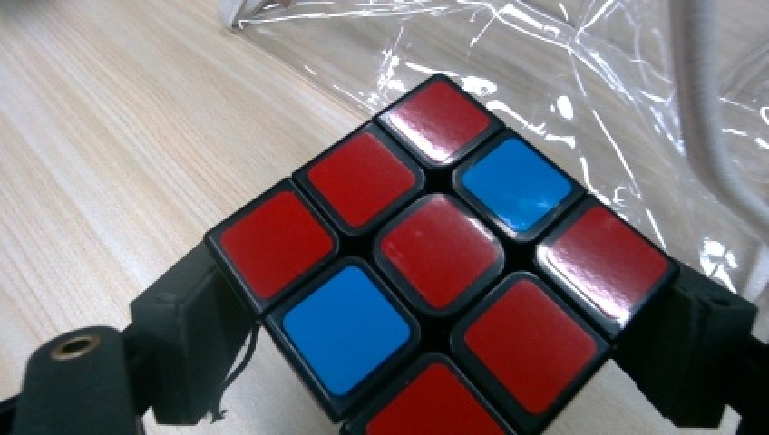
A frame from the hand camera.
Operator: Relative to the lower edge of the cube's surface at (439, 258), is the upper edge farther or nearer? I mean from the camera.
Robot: Farther
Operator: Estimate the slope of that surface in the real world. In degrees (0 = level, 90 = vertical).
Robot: 1 degree
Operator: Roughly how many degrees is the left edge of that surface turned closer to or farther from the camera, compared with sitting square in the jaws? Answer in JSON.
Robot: {"direction": "farther", "degrees": 1}
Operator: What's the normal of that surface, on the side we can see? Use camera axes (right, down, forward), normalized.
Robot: [-0.01, -0.42, -0.91]
